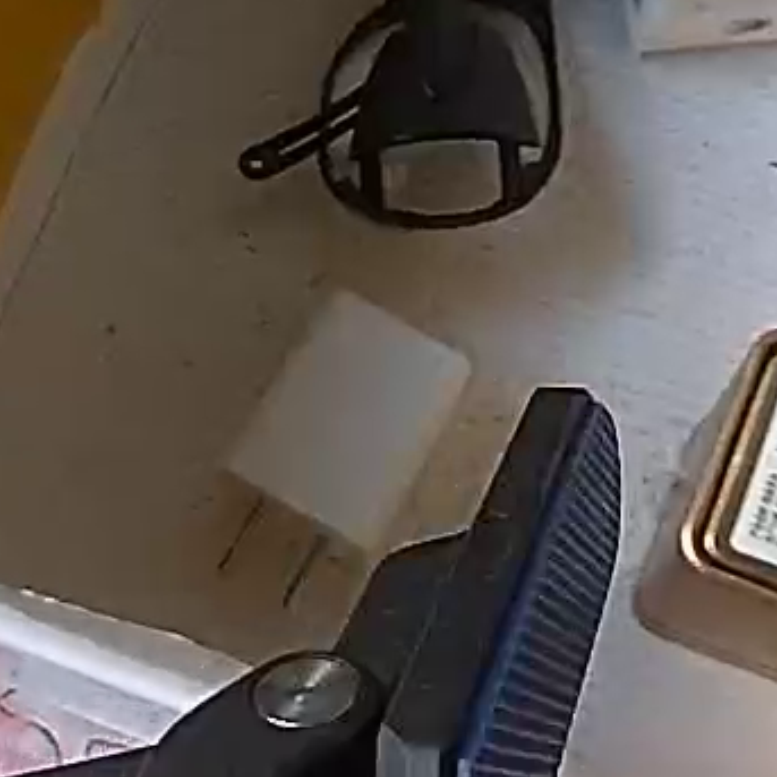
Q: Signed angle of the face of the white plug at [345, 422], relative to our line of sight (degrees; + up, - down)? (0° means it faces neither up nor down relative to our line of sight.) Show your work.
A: Normal (right, down, forward): (0.01, -0.35, -0.94)
Result: 19
